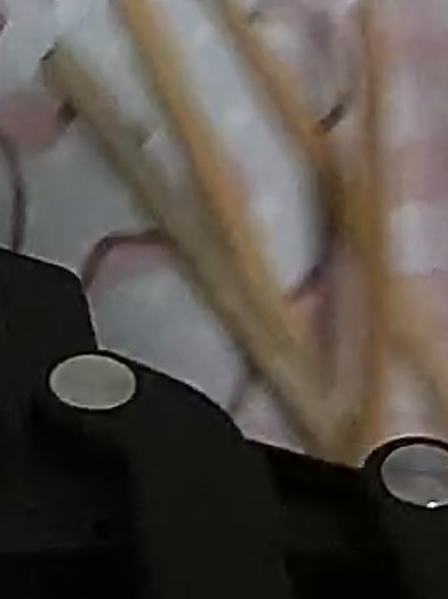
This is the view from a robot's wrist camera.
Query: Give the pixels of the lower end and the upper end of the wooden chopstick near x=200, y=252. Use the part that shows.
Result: x=344, y=454 and x=53, y=49
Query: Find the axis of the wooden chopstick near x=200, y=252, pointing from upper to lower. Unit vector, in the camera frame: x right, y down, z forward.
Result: (0.58, 0.81, -0.01)
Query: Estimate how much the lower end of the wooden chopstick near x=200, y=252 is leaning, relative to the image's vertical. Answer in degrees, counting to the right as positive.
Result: 36
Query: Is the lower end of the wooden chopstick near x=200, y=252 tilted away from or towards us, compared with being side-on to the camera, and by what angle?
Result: 3 degrees towards
